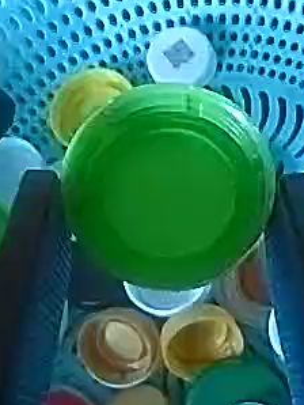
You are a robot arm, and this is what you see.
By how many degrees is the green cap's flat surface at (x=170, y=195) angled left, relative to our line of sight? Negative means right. 3
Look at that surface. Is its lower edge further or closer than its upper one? further
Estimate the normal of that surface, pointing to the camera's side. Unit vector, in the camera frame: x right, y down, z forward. x=-0.07, y=0.22, z=-0.97
